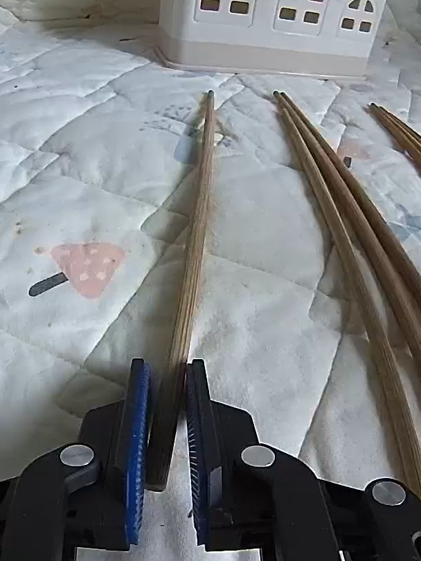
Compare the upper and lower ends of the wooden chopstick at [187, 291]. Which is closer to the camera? Lower.
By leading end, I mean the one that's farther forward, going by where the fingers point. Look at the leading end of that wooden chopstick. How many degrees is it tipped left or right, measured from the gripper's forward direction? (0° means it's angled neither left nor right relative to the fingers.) Right by 10 deg.
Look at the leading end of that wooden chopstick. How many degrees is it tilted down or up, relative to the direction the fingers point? Up by 31 deg.
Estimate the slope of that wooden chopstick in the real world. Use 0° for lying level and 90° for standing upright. 1 deg.
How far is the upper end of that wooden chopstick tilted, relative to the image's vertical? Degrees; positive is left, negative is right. -9
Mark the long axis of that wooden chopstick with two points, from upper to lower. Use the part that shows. [216, 91] and [155, 490]
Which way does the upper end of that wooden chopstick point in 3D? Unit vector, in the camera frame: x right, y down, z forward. x=0.08, y=-0.74, z=0.66
